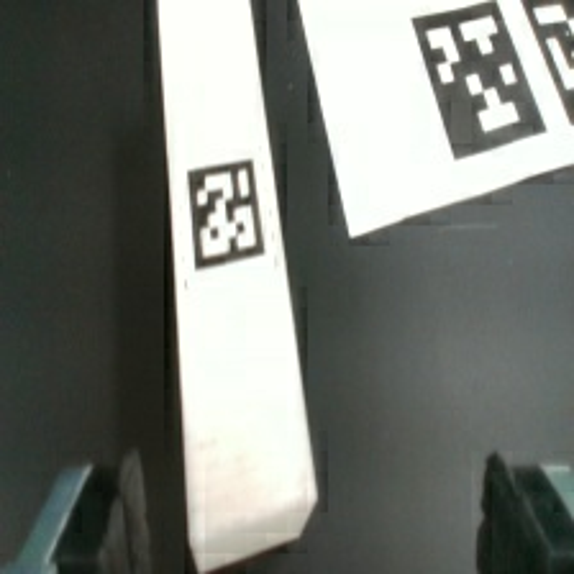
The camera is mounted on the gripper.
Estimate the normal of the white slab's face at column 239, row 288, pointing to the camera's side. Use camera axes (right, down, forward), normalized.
[0.10, -0.47, -0.88]

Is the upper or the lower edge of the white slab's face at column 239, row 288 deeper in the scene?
upper

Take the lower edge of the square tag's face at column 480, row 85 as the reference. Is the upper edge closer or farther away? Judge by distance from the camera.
farther away

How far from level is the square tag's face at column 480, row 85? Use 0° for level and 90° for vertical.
0 degrees

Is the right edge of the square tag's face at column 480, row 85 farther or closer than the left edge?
farther

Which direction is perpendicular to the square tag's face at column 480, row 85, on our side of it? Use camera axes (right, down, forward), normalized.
[0.10, -0.47, -0.88]

